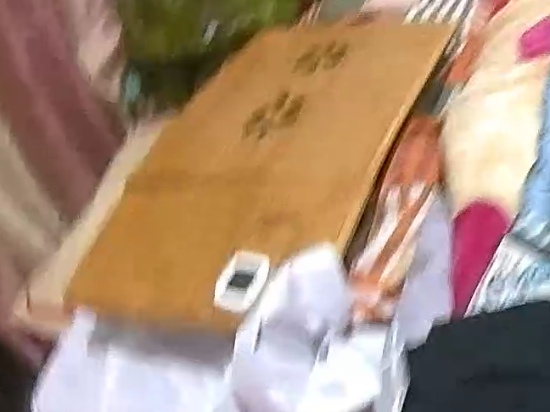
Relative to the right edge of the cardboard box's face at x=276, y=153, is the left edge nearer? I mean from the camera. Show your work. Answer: Normal (right, down, forward): [-0.34, -0.72, -0.60]
Result: No
